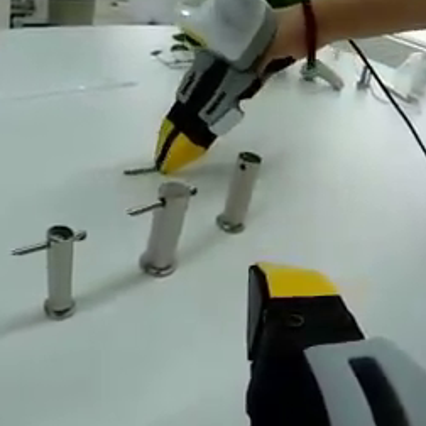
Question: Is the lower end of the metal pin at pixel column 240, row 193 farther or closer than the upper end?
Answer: farther

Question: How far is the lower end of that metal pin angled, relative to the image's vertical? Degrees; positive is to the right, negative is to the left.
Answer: -16

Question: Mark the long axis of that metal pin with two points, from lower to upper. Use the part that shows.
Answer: column 227, row 232 and column 250, row 153

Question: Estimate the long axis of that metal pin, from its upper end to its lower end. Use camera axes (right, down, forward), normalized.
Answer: [-0.21, 0.79, 0.58]

